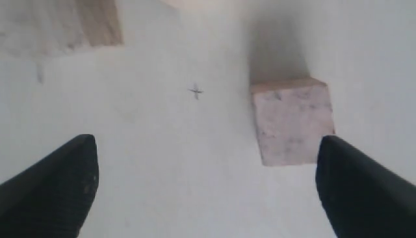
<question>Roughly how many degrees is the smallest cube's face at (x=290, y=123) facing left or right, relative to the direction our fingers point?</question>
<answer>12° left</answer>
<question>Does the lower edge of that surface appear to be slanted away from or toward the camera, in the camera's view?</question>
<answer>Away from the camera</answer>
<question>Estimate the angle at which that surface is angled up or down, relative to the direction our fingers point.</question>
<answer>17° up</answer>
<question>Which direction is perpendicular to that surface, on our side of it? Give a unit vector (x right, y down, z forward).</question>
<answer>x=-0.18, y=0.20, z=-0.96</answer>
